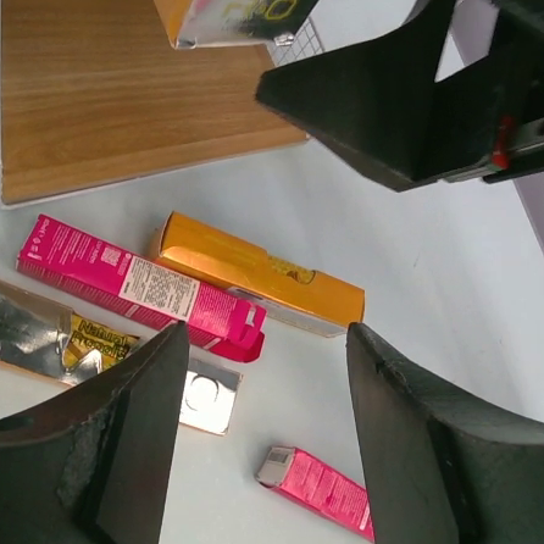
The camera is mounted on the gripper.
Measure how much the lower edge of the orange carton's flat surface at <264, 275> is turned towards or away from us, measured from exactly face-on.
13 deg towards us
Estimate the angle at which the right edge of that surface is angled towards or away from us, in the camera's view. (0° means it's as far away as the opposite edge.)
27 deg away from us
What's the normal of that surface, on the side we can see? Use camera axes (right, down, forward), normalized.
[0.47, -0.21, -0.86]
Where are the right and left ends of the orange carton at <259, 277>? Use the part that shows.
<360, 322> and <157, 231>
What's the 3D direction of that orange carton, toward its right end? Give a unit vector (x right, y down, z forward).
[0.84, 0.38, 0.39]
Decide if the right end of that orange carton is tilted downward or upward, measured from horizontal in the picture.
downward
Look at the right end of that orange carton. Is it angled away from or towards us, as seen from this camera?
away from us
